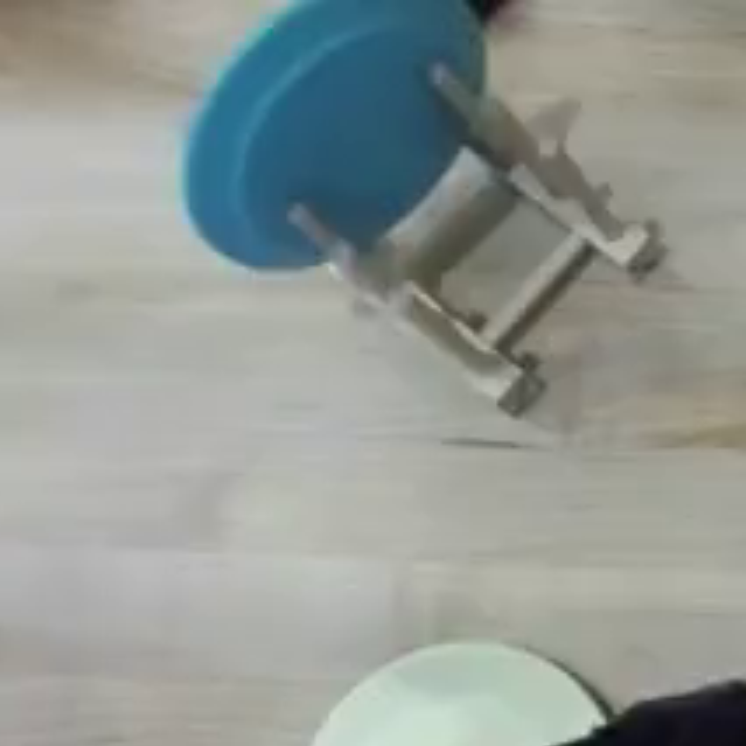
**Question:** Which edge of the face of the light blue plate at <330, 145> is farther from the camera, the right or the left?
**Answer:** Right

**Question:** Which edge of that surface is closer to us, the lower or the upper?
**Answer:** Upper

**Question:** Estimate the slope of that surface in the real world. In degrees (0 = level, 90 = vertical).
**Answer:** 81 degrees

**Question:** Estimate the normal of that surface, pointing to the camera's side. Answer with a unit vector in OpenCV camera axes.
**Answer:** (0.64, 0.62, -0.46)

